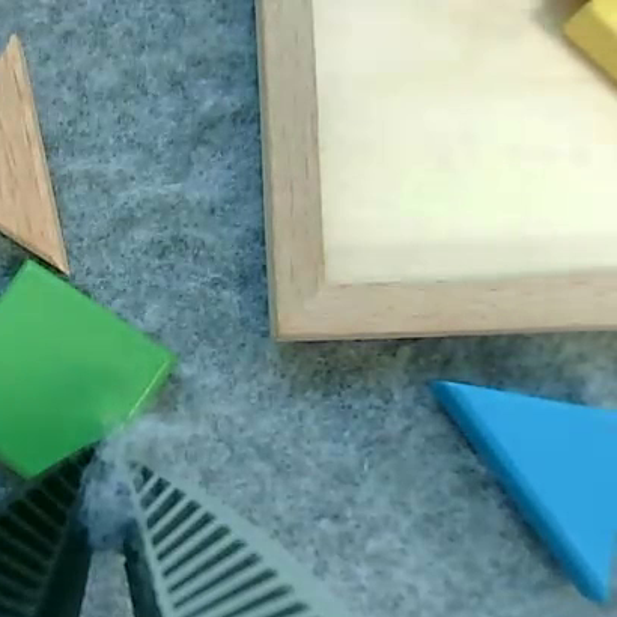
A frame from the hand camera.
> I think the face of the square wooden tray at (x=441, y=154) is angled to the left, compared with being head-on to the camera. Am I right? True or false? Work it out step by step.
Normal (right, down, forward): x=0.19, y=-0.17, z=-0.97
Result: false
